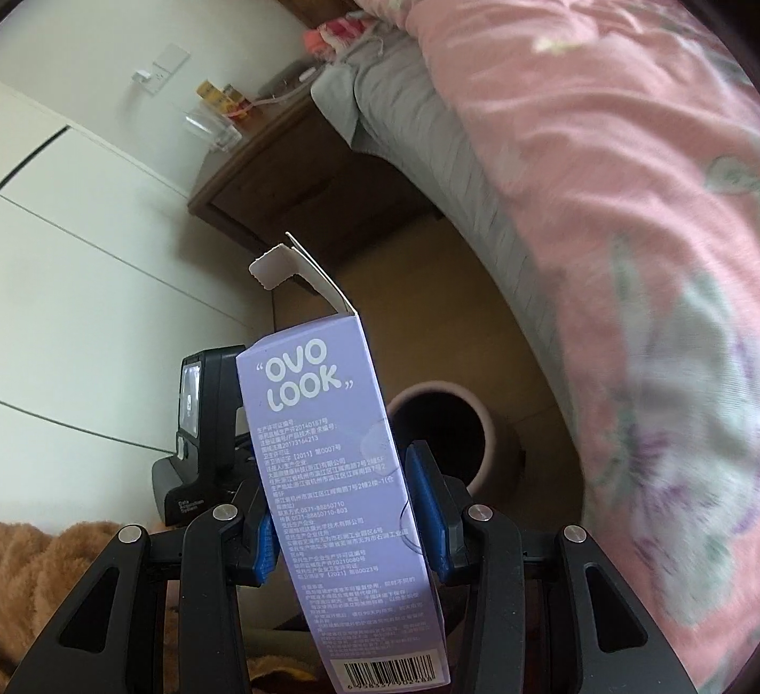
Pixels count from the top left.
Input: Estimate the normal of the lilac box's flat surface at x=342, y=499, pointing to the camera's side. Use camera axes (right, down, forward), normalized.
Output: (-0.07, -0.19, -0.98)
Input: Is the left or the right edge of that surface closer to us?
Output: right
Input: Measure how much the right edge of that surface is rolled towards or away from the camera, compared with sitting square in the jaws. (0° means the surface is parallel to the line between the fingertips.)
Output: towards by 10°
